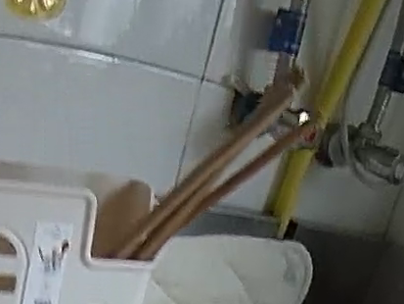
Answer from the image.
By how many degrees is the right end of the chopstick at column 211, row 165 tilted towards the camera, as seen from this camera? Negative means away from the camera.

17

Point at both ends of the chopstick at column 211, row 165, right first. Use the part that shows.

column 307, row 77 and column 118, row 258

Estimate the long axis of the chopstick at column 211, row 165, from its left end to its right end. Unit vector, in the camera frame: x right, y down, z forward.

(0.67, -0.69, -0.27)

